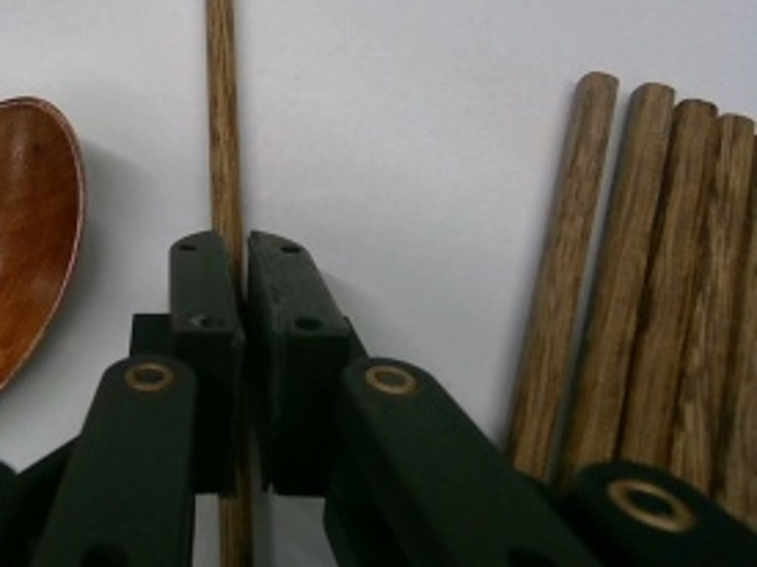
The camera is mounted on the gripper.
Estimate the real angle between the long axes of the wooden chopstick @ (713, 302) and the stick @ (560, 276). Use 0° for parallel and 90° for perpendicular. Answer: 2 degrees
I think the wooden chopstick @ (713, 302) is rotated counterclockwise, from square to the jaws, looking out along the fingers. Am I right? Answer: No
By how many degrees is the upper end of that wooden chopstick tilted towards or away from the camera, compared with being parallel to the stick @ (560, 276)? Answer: Away from the camera by 1 degree
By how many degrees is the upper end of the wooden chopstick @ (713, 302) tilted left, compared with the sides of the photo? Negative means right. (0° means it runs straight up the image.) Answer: -7
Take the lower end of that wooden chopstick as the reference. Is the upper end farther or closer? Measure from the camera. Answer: Farther
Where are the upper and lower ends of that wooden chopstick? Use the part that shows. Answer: (737, 117) and (691, 489)
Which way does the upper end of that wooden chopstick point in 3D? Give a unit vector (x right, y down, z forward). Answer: (0.30, -0.87, 0.40)
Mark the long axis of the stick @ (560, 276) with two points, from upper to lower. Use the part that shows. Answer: (597, 75) and (523, 472)
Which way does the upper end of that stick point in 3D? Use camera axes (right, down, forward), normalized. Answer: (0.27, -0.88, 0.39)
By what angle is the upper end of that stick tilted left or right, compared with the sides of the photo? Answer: Right by 11 degrees
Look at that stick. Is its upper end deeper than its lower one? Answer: Yes
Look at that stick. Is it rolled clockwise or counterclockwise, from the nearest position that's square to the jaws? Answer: Clockwise
